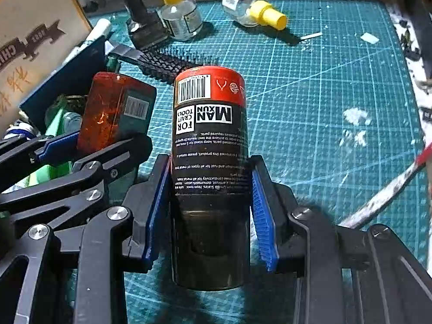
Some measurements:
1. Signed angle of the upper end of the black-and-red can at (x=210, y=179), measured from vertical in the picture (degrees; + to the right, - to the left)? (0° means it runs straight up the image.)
-2
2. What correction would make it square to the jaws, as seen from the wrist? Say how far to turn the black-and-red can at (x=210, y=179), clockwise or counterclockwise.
turn it CW by 3°
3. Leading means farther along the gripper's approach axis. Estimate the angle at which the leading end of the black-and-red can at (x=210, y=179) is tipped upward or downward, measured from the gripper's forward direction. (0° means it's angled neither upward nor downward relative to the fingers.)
up by 56°
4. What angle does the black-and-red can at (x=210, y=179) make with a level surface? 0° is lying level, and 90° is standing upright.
24°
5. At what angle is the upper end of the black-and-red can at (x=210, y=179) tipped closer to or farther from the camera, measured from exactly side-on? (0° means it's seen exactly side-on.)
farther by 2°
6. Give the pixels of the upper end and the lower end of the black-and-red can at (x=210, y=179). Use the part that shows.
(x=206, y=66) and (x=215, y=290)
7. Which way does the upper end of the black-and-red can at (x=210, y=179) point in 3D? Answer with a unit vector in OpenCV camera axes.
[-0.04, -0.99, 0.09]
